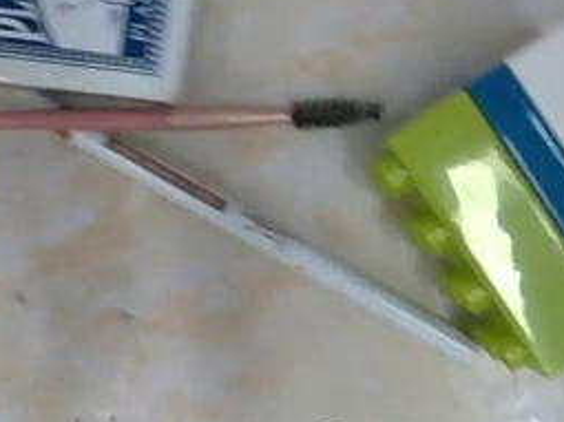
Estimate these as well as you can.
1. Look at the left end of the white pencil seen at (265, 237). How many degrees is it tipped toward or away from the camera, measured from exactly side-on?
Toward the camera by 2 degrees.
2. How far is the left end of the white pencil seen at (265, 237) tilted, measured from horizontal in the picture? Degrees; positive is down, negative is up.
-29
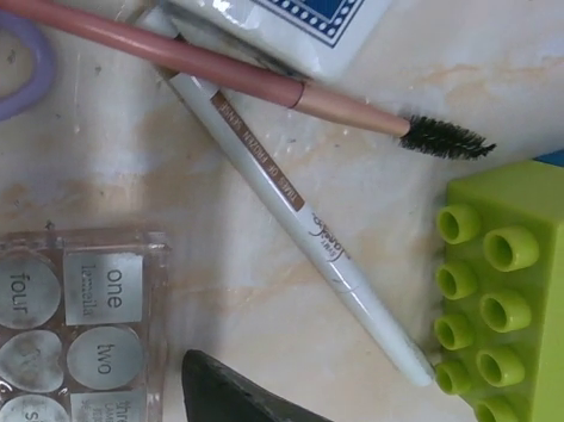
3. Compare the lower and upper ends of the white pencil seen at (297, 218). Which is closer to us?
The upper end.
